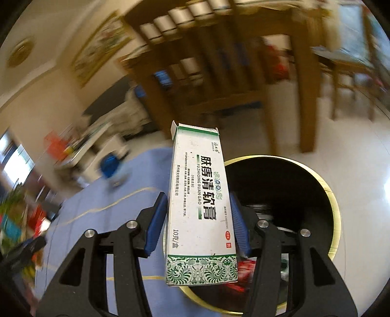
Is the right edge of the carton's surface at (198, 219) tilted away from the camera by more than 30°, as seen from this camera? No.
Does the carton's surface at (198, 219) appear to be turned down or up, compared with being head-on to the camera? Up.
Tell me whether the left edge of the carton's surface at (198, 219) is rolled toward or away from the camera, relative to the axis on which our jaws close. Toward.
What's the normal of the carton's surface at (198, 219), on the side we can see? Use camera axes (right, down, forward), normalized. [0.21, -0.64, -0.74]
